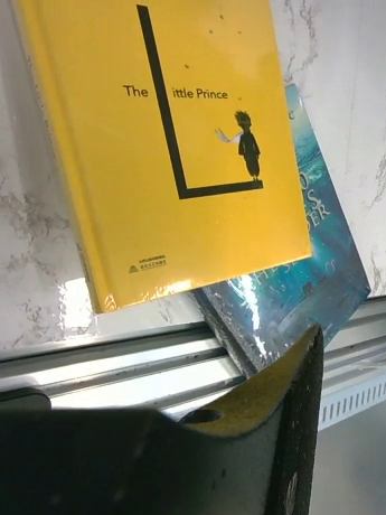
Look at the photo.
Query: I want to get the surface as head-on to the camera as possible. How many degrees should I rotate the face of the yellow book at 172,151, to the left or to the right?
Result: Turn it 23° left.
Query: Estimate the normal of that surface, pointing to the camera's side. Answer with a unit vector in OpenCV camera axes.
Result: x=0.41, y=0.01, z=-0.91
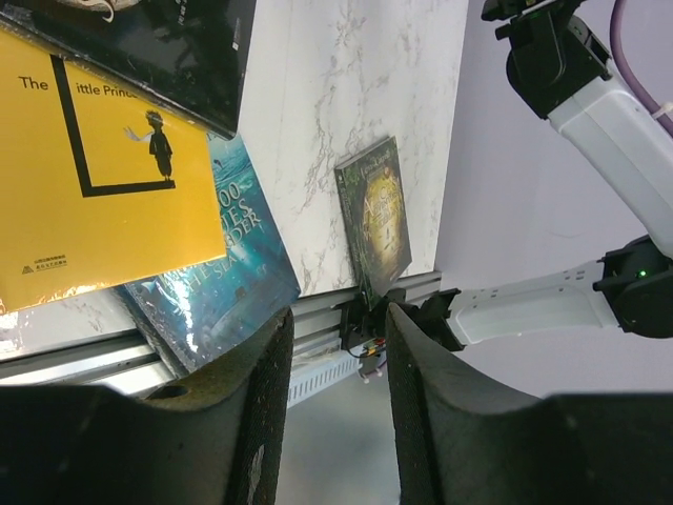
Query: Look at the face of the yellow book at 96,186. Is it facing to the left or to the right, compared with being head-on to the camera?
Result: Right.
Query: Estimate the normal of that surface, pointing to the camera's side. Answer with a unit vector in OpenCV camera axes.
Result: x=0.80, y=-0.01, z=-0.60
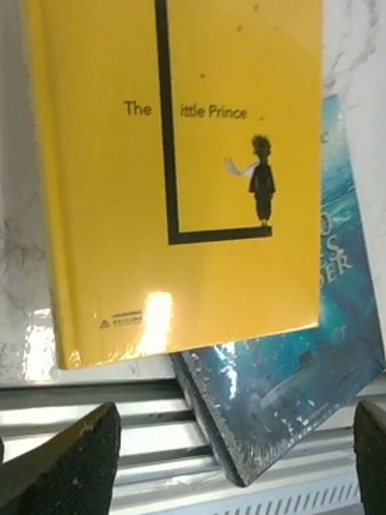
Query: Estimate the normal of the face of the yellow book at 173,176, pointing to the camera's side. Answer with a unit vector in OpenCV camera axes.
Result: x=0.42, y=0.10, z=-0.90
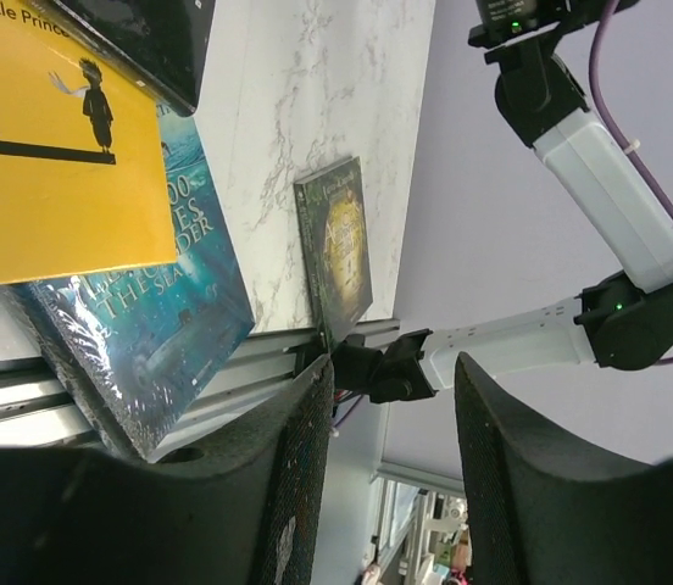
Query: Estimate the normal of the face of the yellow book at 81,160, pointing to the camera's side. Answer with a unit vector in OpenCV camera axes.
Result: x=0.87, y=-0.02, z=-0.49
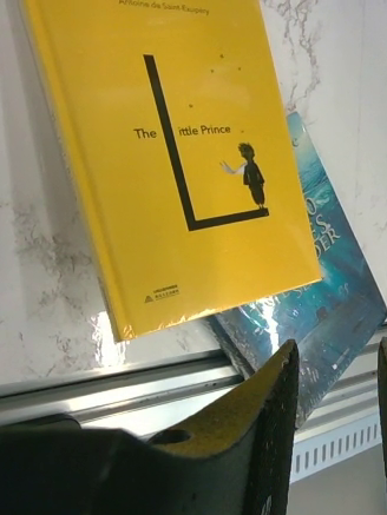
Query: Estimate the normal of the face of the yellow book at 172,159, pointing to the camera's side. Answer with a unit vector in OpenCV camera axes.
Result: x=0.35, y=-0.08, z=-0.93
